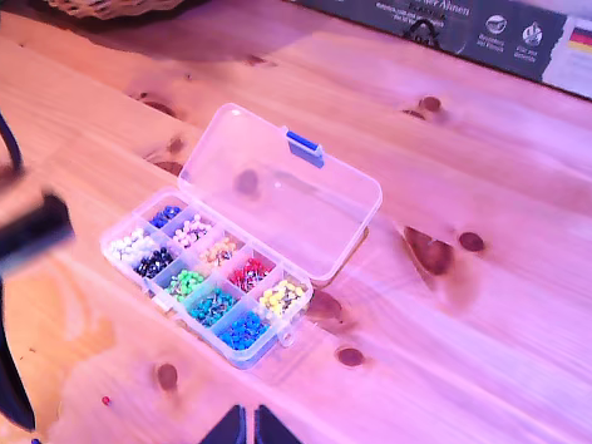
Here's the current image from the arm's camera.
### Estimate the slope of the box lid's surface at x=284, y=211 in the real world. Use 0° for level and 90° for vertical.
0°

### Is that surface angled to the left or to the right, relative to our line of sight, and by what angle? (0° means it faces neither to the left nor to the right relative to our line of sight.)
left by 3°

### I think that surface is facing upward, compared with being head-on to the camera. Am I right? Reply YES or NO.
YES

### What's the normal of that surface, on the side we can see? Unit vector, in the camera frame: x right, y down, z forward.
[-0.02, -0.66, -0.75]

